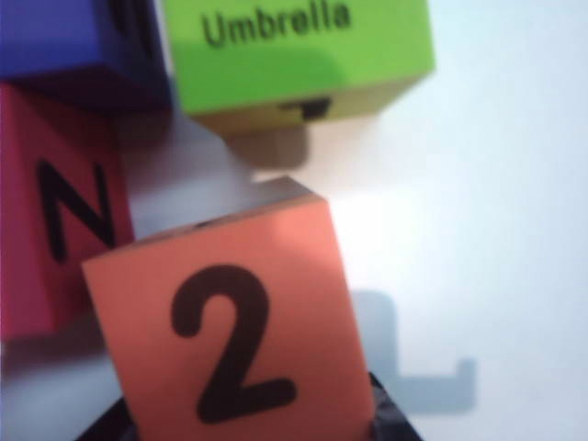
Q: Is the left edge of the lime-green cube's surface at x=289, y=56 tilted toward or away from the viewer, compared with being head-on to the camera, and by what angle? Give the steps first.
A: Normal (right, down, forward): (0.04, 0.10, -0.99)
Result: 2 degrees toward
